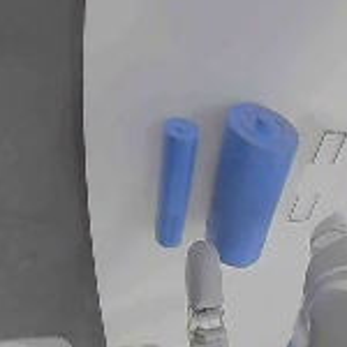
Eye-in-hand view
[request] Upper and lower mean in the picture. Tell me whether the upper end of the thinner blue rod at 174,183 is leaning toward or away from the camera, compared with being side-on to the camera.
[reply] Toward
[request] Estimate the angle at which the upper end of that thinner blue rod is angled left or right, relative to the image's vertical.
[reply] Right by 7°
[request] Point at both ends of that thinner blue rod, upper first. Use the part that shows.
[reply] 183,119 and 168,247
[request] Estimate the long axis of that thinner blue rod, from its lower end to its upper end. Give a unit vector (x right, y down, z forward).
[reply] (0.11, -0.81, -0.57)
